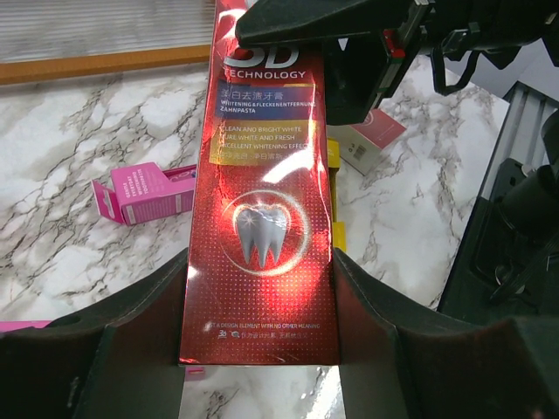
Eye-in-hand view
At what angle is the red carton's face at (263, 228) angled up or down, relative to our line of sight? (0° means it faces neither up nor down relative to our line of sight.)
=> 20 degrees up
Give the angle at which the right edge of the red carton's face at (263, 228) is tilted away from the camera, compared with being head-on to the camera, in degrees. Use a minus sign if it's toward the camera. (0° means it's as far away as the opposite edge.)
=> 2
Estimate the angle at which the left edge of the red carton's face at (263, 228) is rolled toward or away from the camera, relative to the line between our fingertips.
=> 5 degrees toward
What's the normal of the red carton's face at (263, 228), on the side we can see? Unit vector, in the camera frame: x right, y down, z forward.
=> (0.08, -0.40, -0.91)
